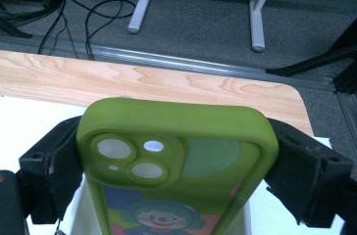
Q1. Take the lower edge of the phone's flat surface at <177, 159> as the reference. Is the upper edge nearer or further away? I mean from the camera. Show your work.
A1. Normal (right, down, forward): x=0.06, y=0.61, z=-0.79
Result: nearer

